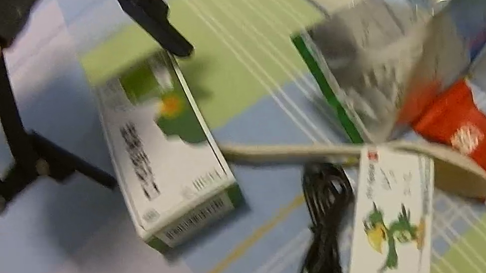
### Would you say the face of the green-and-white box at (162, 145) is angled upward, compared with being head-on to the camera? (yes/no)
Yes

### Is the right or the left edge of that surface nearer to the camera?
Right

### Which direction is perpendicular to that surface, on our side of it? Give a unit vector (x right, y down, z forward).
x=-0.15, y=-0.51, z=-0.85

